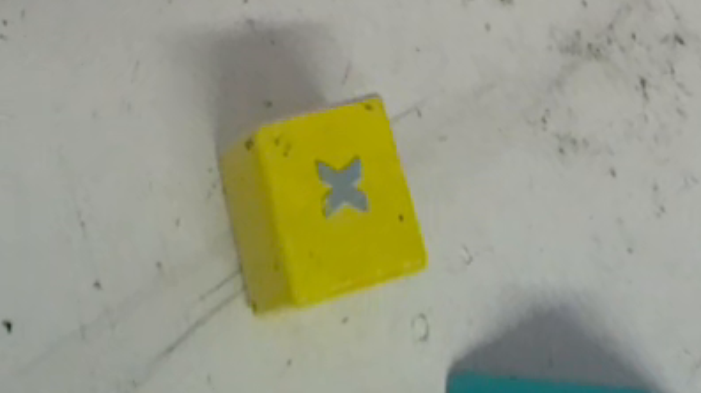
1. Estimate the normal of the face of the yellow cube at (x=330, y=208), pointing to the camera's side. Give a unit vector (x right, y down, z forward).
x=0.32, y=-0.12, z=-0.94
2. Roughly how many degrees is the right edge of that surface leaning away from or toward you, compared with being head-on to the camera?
Away by 18 degrees
